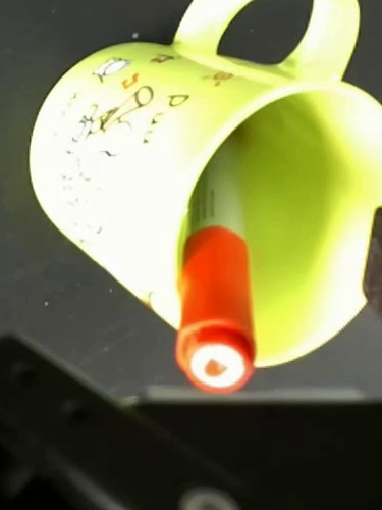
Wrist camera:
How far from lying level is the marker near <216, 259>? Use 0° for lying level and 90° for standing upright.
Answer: 51°.
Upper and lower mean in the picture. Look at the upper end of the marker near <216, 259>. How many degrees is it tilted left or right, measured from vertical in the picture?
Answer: 3° right.
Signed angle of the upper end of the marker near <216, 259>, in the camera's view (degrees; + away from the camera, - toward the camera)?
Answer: 58
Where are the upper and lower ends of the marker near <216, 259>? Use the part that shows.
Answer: <223, 132> and <209, 391>
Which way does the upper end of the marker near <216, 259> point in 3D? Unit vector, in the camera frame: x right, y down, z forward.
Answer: x=0.07, y=-0.55, z=0.83
